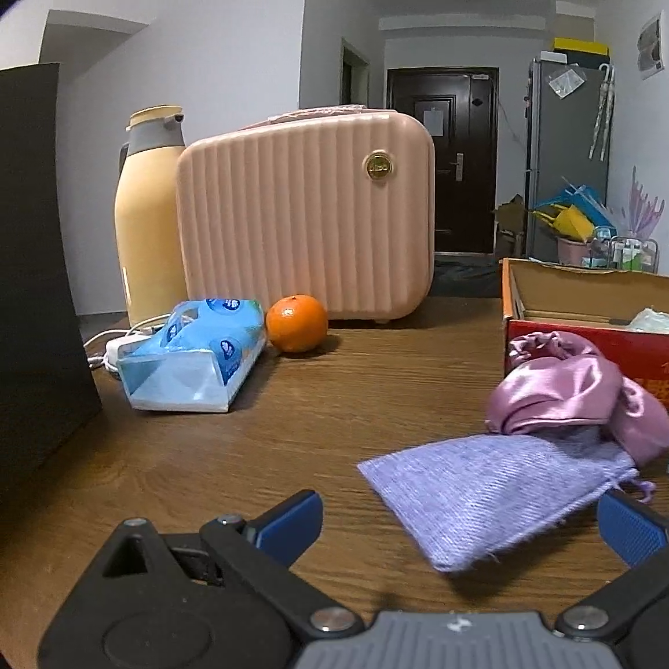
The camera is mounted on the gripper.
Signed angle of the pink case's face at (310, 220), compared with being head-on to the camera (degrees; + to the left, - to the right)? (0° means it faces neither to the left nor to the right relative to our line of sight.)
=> 20
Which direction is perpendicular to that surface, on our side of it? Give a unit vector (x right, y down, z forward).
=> (-0.27, 0.36, -0.89)
